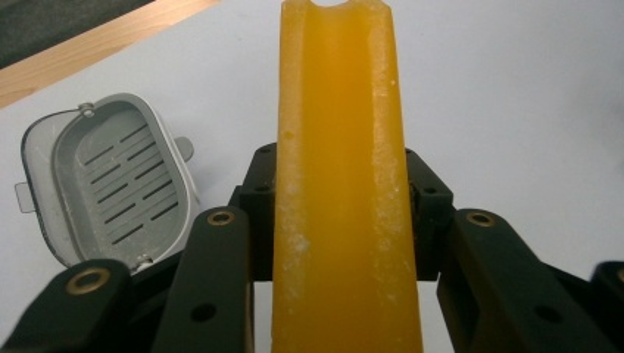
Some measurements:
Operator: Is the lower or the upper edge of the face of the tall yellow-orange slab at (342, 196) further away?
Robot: upper
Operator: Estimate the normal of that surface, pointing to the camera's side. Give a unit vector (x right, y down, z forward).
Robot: (0.00, -0.28, -0.96)
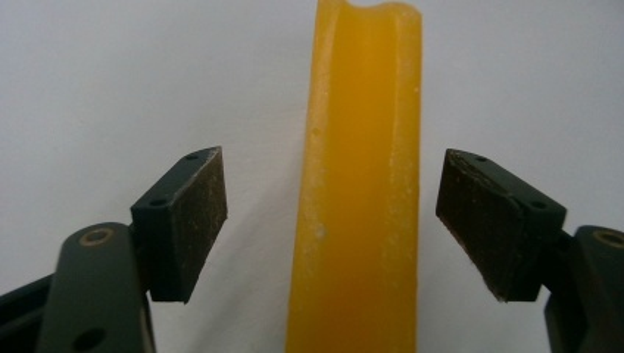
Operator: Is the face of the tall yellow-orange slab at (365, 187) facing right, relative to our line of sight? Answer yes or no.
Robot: yes
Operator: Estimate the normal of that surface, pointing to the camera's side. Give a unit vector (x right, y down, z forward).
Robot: (0.07, -0.19, -0.98)
